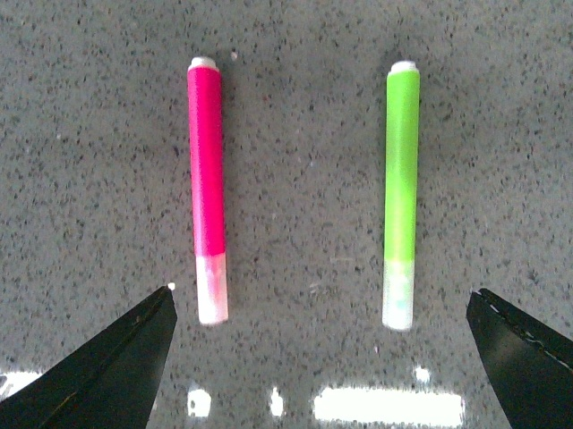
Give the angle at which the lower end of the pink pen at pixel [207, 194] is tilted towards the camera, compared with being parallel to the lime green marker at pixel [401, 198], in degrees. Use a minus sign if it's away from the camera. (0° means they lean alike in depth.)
0
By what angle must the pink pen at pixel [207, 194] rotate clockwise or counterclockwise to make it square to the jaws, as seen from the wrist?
turn it clockwise by 3°
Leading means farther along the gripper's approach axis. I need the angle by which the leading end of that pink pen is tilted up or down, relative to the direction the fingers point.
up by 64°
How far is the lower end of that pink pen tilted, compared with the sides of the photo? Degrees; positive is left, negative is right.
-2
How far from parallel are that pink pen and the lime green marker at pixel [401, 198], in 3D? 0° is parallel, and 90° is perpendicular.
1°
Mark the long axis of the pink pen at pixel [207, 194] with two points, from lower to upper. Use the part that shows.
[213, 324] and [202, 57]
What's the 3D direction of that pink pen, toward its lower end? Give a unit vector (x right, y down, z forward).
x=0.02, y=1.00, z=0.05
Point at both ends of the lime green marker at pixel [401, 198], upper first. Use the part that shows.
[402, 61] and [398, 330]
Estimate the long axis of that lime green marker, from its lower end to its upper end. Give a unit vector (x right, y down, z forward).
x=0.00, y=-1.00, z=-0.04
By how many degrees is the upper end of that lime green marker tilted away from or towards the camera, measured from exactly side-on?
0°
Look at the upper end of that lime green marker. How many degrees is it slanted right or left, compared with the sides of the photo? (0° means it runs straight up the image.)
right by 1°
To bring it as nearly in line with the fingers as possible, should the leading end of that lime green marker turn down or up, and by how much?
turn it down by 63°
